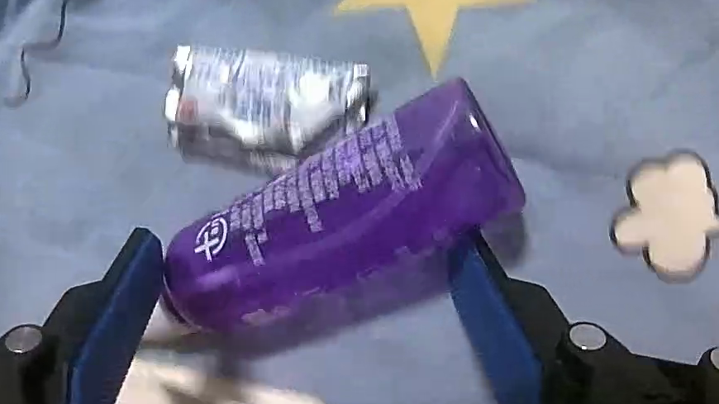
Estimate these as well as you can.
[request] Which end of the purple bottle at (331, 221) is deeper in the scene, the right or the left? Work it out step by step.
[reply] Ends: right (495, 133); left (162, 301)
Axis, left to right (right, down, forward): [0.87, -0.45, -0.22]
Result: The left end.
